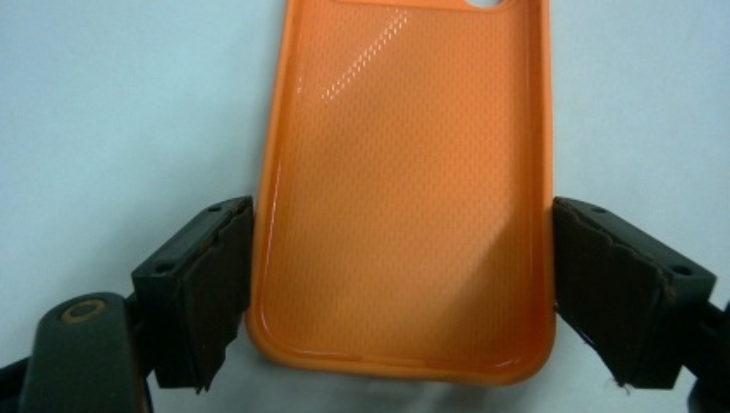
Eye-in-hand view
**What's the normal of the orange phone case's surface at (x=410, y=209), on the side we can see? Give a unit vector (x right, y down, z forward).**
(0.00, -0.20, -0.98)

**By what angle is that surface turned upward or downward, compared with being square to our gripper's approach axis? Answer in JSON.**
{"direction": "up", "degrees": 29}

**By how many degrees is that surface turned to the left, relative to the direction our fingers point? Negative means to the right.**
0

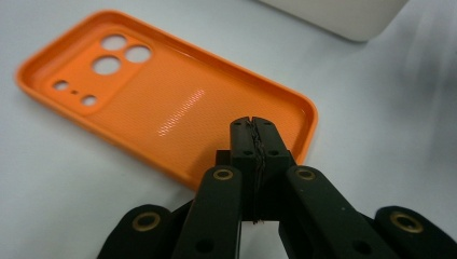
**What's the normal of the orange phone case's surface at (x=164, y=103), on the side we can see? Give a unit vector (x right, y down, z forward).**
(0.10, -0.48, -0.87)

